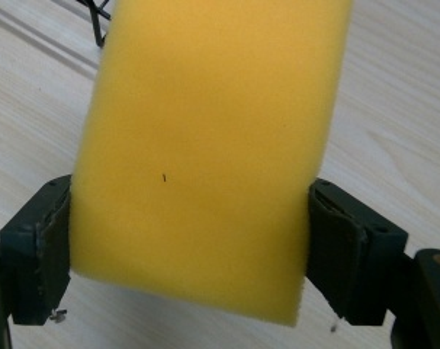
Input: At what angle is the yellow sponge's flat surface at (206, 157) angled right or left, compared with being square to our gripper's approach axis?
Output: left by 2 deg
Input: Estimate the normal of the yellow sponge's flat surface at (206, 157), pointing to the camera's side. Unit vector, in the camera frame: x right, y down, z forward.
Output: (0.17, 0.00, -0.99)
